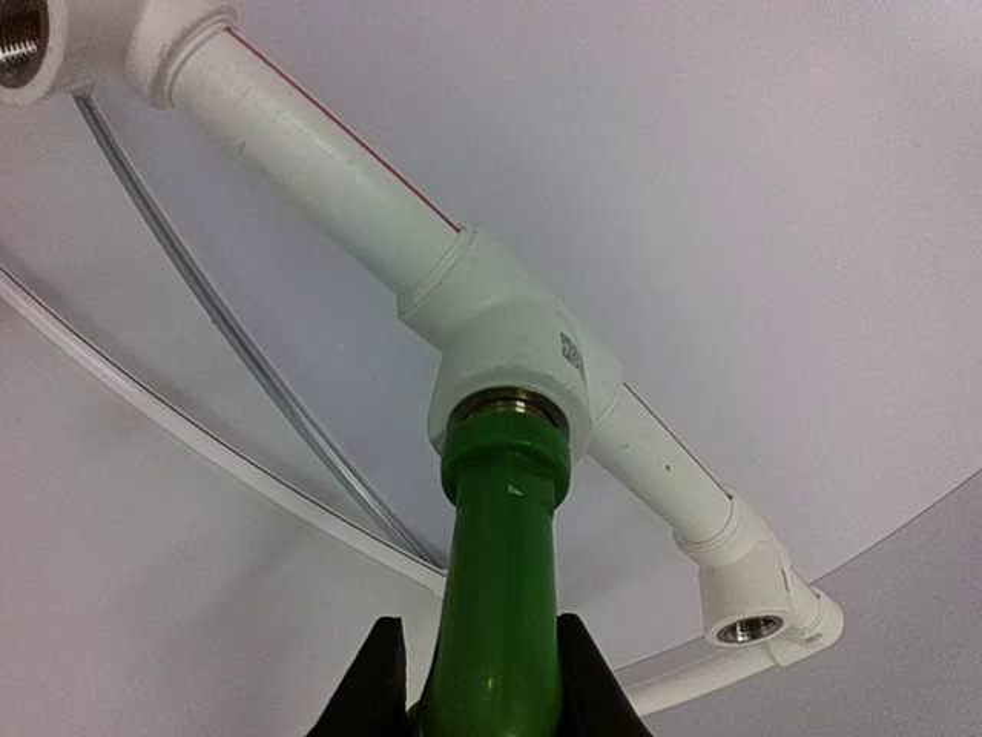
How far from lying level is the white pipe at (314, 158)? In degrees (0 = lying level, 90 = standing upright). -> 4°
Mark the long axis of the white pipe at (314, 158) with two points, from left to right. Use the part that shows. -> (195, 46) and (430, 272)
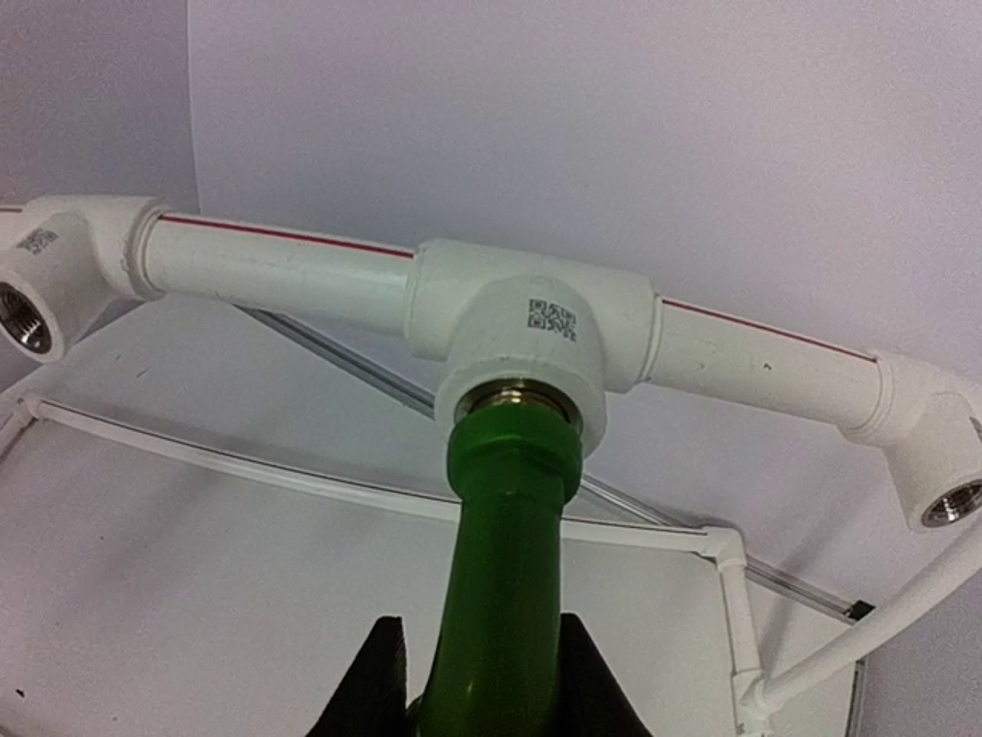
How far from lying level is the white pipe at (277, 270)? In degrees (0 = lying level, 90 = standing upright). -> 2°
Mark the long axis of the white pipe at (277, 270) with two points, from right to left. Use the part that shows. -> (408, 296) and (144, 247)
